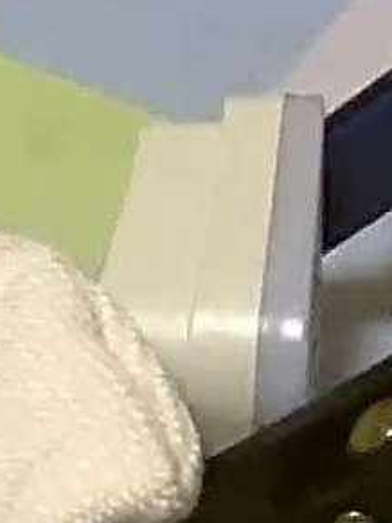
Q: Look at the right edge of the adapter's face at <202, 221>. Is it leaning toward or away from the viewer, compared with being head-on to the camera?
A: Toward.
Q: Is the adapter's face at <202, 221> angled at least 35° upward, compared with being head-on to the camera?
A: Yep.
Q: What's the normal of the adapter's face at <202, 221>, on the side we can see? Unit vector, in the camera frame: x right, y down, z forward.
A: [-0.23, -0.73, -0.64]
